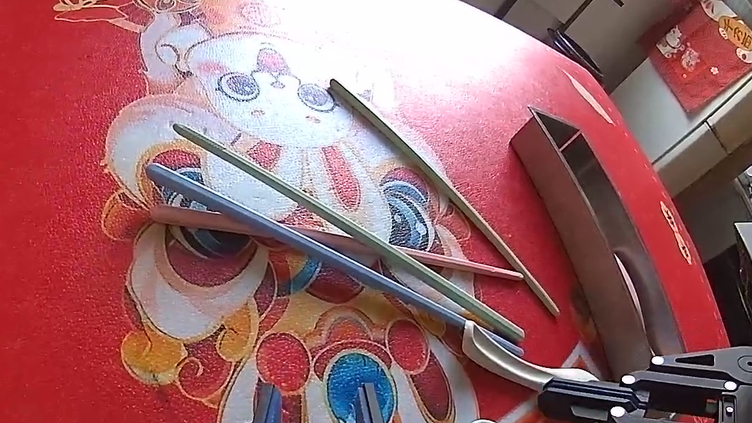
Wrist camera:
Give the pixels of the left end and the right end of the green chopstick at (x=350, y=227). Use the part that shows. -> (x=173, y=125) and (x=522, y=339)
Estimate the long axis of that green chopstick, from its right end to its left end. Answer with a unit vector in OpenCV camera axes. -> [-0.84, -0.53, -0.12]
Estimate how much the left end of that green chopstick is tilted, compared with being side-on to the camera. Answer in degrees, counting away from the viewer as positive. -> -7
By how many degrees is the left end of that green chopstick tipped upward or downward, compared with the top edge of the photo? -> 32° up
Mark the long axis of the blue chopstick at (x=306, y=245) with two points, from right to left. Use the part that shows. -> (x=465, y=325) and (x=145, y=168)
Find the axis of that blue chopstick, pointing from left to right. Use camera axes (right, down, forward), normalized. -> [0.84, 0.46, 0.28]
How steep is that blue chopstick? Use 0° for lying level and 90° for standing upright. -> 3°
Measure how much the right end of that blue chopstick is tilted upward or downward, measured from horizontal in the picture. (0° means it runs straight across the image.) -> 26° down
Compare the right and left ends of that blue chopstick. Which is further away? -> Right
